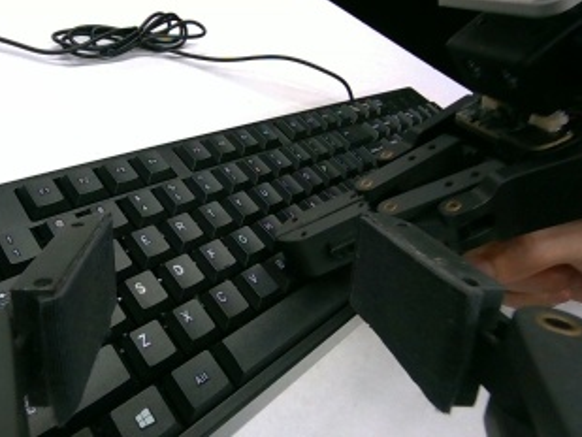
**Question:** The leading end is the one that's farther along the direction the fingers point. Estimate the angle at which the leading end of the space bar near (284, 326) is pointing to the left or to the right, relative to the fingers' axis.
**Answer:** Right by 50°.

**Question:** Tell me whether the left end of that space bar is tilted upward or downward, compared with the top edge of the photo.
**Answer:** Down.

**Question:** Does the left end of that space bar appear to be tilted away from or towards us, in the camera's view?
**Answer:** Towards.

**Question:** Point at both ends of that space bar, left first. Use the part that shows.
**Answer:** (222, 368) and (346, 284)

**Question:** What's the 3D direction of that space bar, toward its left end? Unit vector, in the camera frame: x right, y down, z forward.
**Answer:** [-0.62, 0.28, -0.73]

